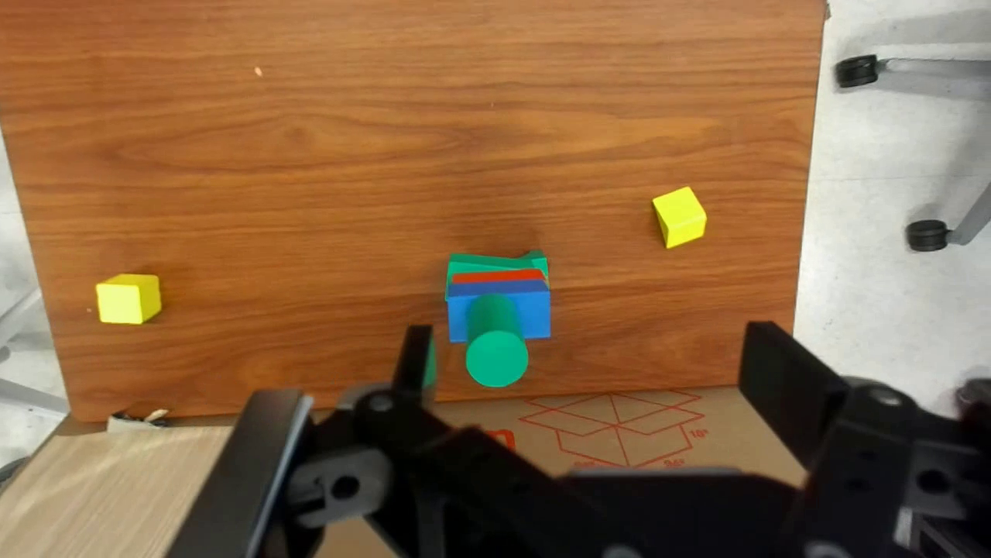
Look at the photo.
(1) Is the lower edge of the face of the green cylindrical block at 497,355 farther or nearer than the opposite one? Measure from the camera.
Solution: Farther
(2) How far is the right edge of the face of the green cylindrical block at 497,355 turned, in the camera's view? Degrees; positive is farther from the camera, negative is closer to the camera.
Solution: 1
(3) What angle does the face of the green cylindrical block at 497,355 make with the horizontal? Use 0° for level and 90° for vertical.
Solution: 2 deg
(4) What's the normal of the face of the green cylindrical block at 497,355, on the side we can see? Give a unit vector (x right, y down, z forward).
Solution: x=0.01, y=0.27, z=-0.96
